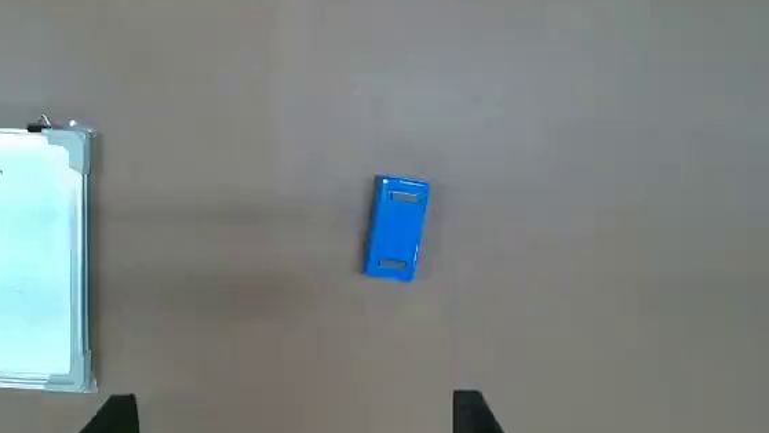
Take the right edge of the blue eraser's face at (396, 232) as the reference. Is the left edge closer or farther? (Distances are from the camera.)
closer

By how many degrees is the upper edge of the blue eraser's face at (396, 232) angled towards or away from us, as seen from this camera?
towards by 11°

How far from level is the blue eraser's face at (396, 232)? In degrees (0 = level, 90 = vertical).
3°

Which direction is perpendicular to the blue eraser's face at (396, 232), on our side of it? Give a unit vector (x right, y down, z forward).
[0.12, 0.17, -0.98]

